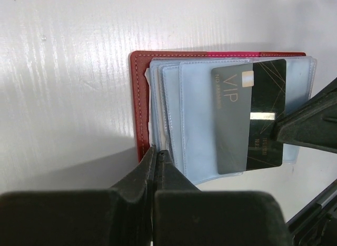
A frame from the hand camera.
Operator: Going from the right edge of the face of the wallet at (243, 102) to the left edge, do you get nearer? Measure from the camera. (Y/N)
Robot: Y
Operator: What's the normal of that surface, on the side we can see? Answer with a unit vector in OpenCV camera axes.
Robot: [0.12, 0.20, -0.97]
